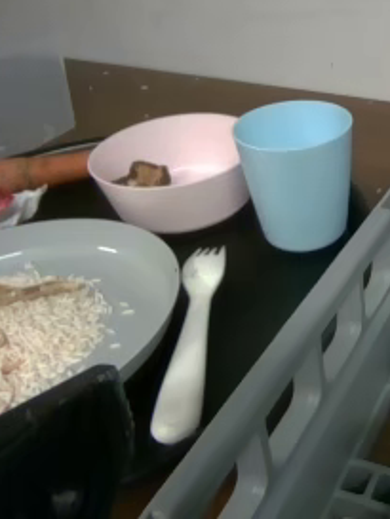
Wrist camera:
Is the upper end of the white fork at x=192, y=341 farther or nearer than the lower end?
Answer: farther
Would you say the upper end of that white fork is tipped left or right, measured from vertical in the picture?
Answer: right
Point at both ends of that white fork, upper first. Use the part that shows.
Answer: x=209, y=245 and x=174, y=444
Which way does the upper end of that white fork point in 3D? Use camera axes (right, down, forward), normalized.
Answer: [0.11, -0.61, 0.79]
